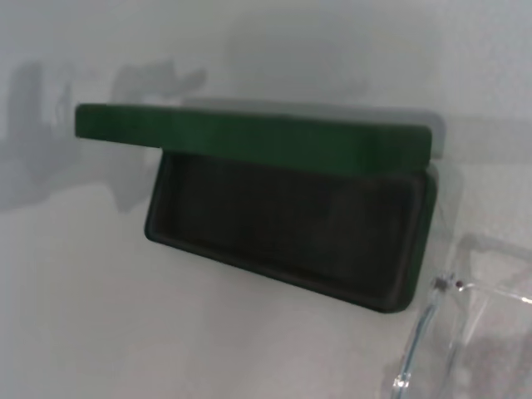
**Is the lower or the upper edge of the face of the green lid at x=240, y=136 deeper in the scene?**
The upper edge

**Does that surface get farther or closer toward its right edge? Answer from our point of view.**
Closer

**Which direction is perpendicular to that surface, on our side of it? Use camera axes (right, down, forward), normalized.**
x=-0.55, y=-0.08, z=-0.83

